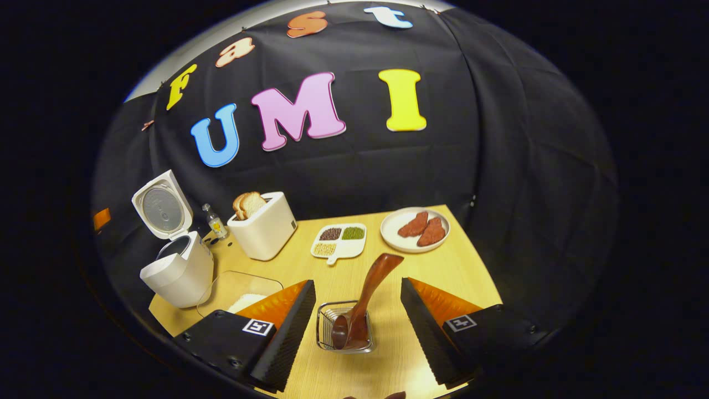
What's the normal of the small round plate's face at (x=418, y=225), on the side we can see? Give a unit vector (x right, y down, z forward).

(-0.29, -0.84, -0.45)

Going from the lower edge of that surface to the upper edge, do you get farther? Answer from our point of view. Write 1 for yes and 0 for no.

1

